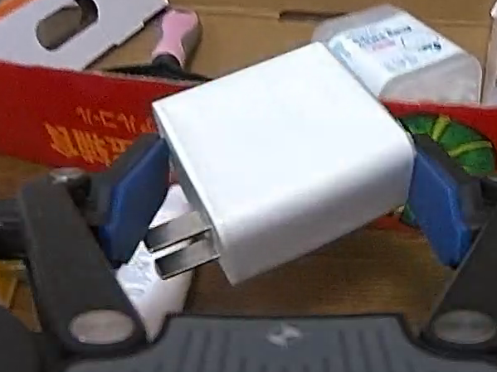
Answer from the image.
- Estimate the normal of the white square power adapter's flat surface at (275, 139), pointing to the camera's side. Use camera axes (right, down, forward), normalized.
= x=-0.09, y=-0.59, z=-0.80
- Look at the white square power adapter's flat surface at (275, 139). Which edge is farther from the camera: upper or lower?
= Upper
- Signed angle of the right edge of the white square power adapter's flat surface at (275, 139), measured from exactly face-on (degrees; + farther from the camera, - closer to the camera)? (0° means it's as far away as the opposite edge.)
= -5
